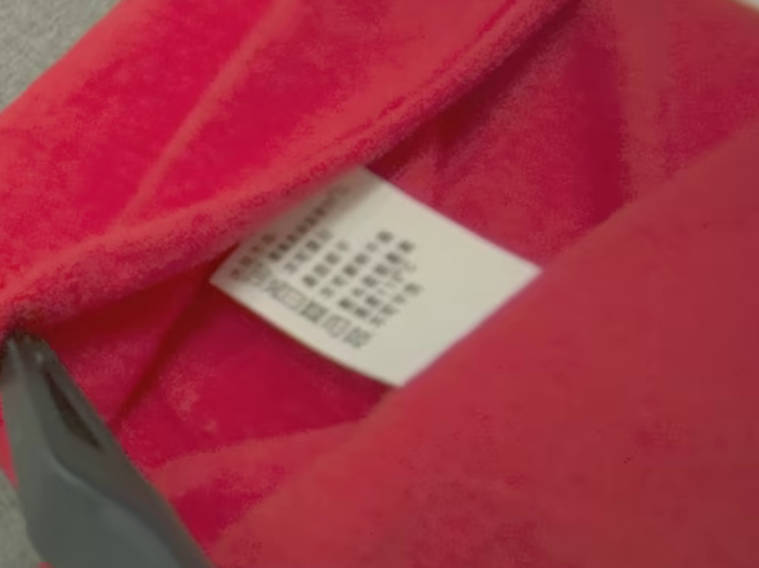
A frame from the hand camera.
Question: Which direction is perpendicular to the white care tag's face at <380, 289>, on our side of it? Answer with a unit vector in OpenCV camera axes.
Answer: [0.06, -0.45, -0.89]

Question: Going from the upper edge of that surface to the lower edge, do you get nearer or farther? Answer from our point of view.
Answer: Nearer

